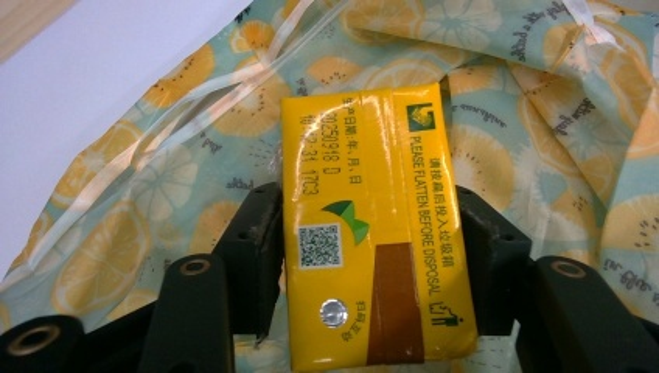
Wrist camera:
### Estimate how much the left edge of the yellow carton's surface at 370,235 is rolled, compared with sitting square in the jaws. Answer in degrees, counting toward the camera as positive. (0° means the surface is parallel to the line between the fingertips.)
-2

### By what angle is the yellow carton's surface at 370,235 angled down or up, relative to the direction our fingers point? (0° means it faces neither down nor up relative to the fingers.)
Up by 32°.

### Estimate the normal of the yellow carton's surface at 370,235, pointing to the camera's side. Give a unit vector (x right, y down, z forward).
(-0.03, -0.24, -0.97)

